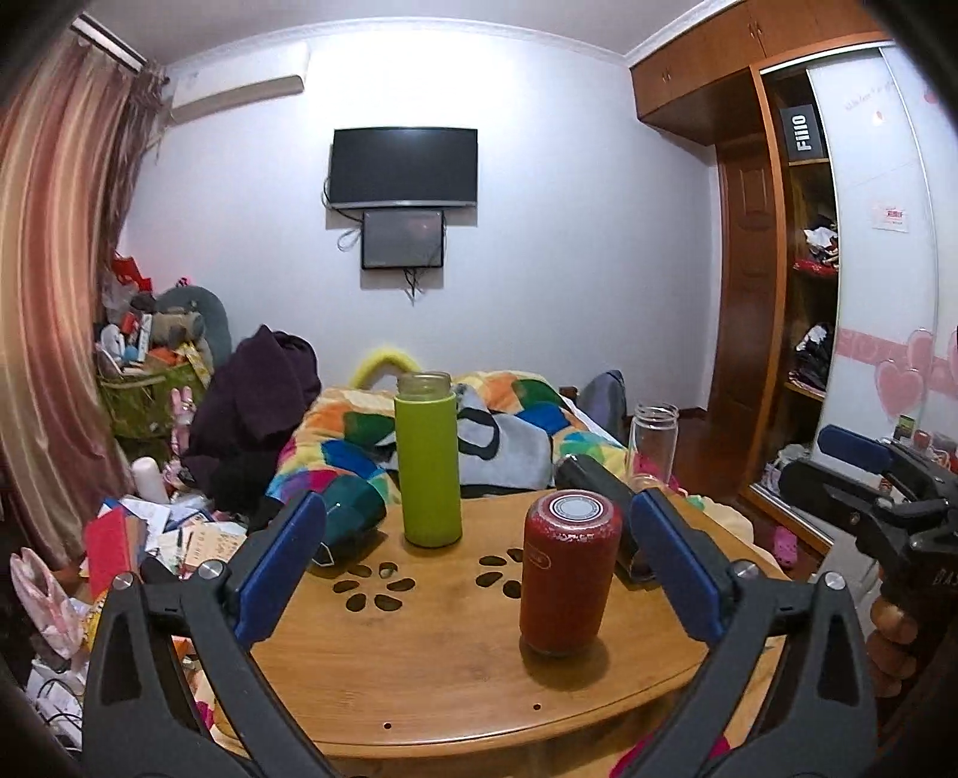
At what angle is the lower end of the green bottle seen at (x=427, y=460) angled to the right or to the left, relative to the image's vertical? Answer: Right by 5 degrees.
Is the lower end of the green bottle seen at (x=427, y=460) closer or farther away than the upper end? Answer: Farther away.
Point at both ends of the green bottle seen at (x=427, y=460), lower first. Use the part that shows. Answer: (x=436, y=547) and (x=421, y=372)
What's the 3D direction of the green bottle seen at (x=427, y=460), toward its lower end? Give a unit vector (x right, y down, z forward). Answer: (0.03, 0.98, 0.21)
